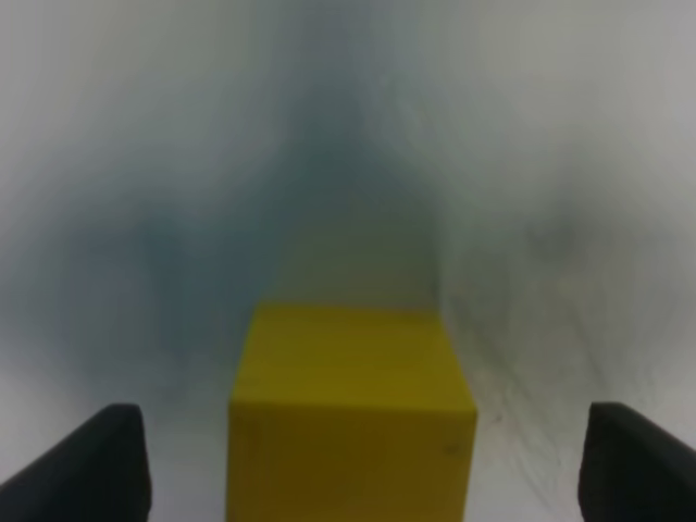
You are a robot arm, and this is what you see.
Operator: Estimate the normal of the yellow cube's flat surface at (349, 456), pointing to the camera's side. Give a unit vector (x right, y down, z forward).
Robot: x=0.02, y=0.25, z=-0.97
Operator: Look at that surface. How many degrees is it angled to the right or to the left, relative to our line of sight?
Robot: Right by 2°.
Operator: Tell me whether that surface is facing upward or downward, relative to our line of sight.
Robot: Down.
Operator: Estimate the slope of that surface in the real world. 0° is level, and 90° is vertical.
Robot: 4°.
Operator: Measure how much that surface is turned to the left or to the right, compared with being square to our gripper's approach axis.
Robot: Right by 1°.
